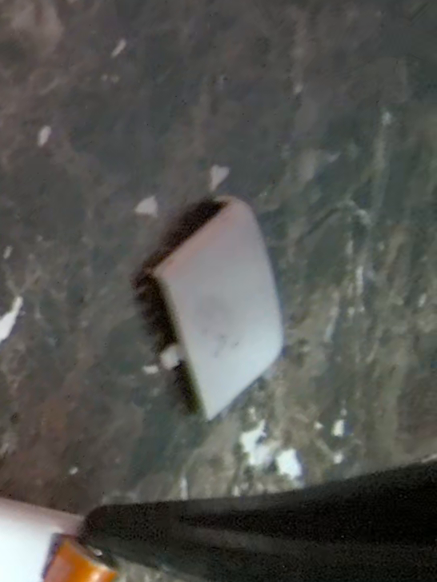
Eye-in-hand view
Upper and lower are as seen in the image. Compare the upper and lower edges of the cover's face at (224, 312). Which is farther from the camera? The lower edge
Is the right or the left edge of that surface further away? The right edge
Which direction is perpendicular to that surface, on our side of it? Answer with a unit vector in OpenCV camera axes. x=0.87, y=0.08, z=-0.48
